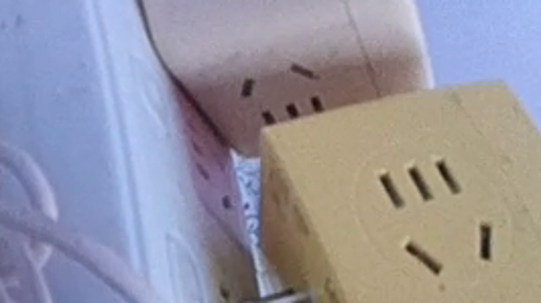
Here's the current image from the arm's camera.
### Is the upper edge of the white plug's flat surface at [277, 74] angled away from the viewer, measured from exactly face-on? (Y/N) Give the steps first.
Normal (right, down, forward): (0.08, 0.78, -0.63)
Result: N

